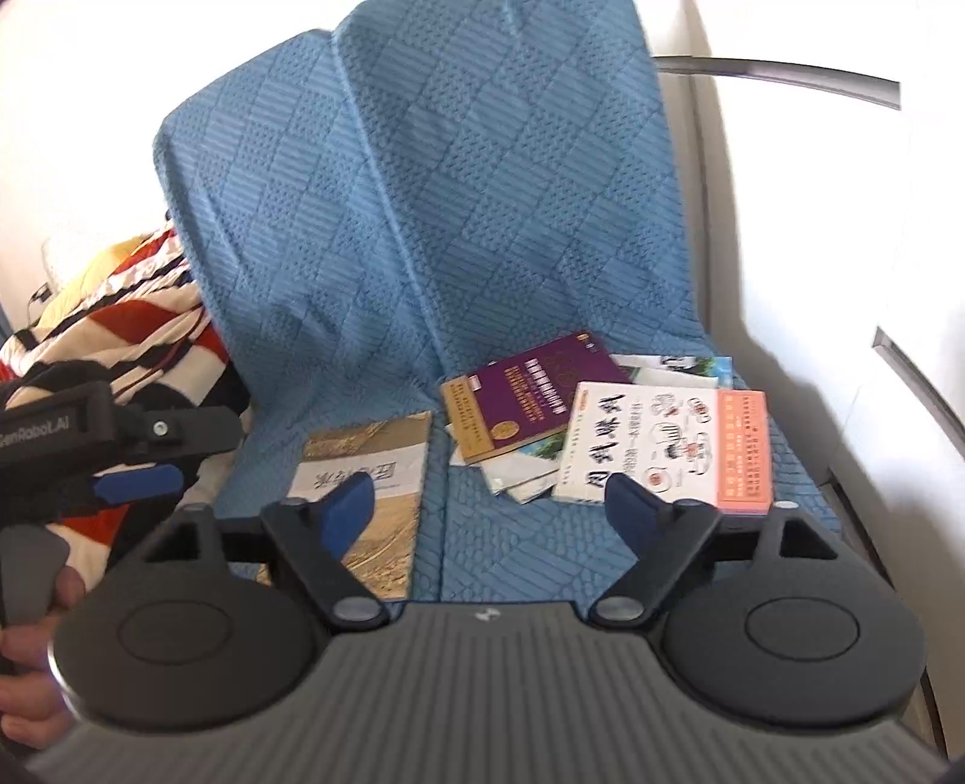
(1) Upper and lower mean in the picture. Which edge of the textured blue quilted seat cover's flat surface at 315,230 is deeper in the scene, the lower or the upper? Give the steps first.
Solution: Normal (right, down, forward): (-0.11, 0.58, -0.81)
Result: Lower
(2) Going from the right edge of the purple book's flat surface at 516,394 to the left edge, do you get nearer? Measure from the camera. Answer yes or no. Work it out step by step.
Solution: Normal (right, down, forward): (-0.28, -0.73, -0.63)
Result: No
